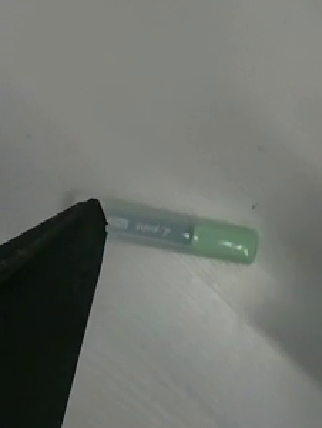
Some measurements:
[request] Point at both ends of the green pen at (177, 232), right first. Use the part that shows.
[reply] (258, 250) and (95, 214)
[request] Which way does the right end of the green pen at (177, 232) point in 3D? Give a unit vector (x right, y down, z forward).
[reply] (0.97, 0.23, 0.03)
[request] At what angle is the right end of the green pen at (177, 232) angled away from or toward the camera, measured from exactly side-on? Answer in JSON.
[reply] {"direction": "away", "degrees": 4}
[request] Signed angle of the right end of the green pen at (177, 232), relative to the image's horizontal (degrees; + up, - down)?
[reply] -12
